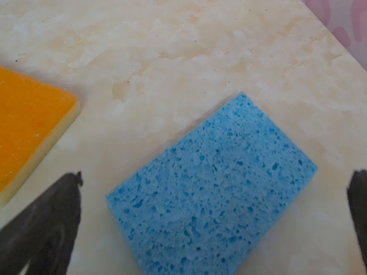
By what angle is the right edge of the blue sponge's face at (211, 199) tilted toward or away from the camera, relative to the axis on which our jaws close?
6 degrees away from the camera

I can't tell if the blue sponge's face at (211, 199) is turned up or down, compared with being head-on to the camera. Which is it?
up

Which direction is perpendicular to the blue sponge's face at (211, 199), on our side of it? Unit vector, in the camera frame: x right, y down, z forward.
(0.02, -0.46, -0.89)

